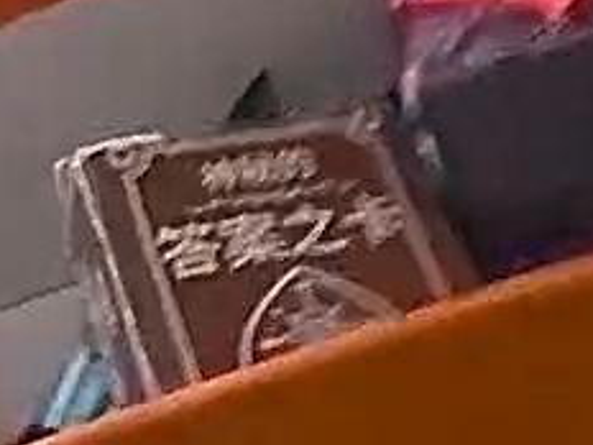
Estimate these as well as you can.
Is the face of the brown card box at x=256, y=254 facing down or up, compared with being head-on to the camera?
up
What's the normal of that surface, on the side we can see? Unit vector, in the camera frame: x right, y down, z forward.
[0.00, -0.72, -0.70]
